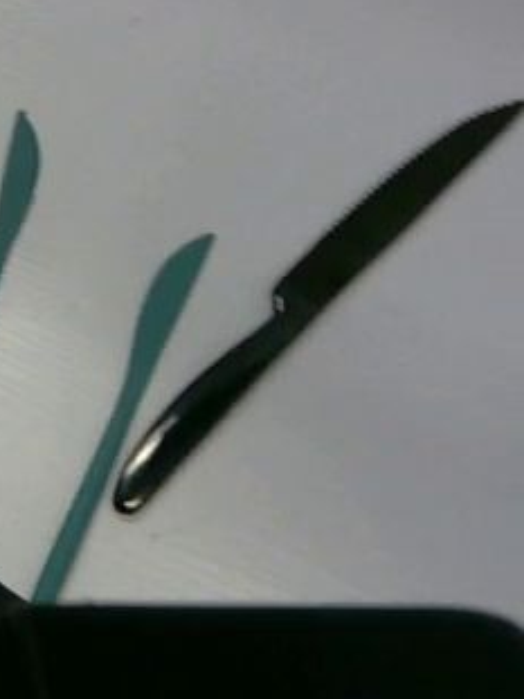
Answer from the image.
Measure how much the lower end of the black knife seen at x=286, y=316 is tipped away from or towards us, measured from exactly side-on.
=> 24 degrees towards us
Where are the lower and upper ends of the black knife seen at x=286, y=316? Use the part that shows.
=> x=108, y=502 and x=503, y=91
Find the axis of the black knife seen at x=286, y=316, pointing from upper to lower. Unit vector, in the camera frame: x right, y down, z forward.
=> [-0.61, 0.71, -0.35]
